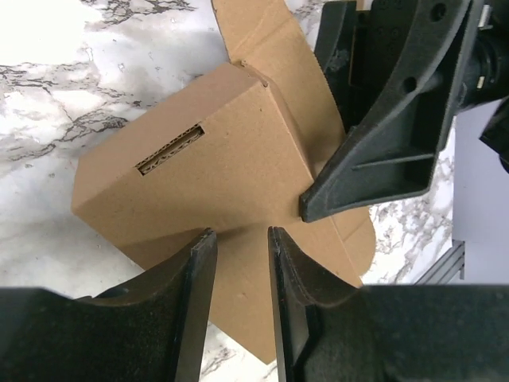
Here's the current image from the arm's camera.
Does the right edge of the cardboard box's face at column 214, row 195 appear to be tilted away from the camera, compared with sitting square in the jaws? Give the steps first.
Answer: Normal (right, down, forward): [0.37, 0.46, -0.81]
Line between the fingertips: [1.00, -0.01, 0.00]
Result: yep
